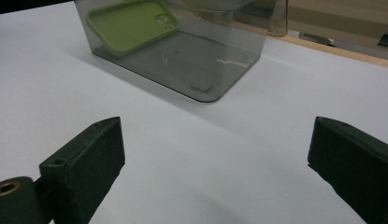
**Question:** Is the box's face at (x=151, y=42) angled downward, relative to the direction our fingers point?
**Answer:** yep

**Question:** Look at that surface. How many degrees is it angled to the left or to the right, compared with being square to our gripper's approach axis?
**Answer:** 36° left

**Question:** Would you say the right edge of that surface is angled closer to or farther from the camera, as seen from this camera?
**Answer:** closer

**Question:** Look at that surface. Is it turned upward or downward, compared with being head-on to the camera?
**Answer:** down

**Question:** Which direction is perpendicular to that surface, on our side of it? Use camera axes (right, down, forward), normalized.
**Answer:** x=-0.57, y=0.54, z=-0.62

